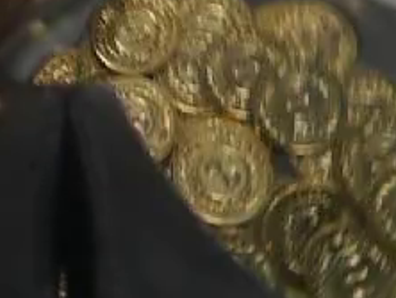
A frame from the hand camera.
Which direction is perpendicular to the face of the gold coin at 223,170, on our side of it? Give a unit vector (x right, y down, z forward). x=0.03, y=-0.20, z=-0.98
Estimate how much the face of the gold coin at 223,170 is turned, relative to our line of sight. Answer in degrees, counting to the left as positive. -3
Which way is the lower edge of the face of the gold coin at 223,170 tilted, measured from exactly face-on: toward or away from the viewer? toward
